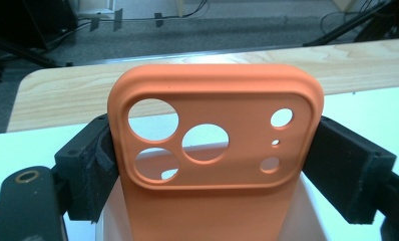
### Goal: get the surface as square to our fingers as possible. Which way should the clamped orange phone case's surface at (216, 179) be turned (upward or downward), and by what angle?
Turn it upward by 11 deg.

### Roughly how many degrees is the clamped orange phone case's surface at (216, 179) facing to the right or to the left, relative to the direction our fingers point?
To the right by 2 deg.

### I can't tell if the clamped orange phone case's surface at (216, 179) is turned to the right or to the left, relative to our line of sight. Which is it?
To the right.

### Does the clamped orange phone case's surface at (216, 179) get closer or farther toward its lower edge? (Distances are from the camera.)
Farther.

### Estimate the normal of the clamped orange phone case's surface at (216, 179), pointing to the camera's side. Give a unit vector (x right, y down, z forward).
x=0.09, y=0.48, z=-0.87

